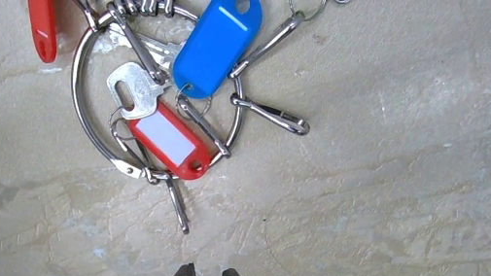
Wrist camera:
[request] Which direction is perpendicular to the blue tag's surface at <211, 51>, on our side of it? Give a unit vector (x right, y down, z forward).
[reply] [-0.06, 0.34, -0.94]
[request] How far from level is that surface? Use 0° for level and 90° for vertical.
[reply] 2 degrees
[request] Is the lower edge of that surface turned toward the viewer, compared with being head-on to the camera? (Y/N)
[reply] N
